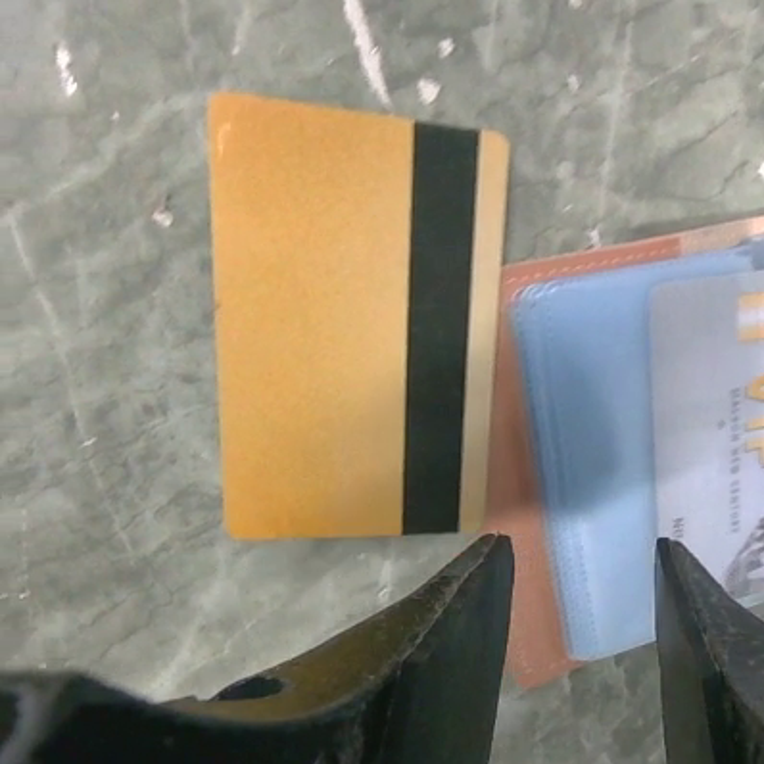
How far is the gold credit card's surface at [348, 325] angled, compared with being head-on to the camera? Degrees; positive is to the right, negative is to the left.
5
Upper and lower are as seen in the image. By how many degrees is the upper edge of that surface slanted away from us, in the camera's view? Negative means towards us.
-8
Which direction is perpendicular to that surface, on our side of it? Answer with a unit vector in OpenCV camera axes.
(0.13, 0.20, -0.97)
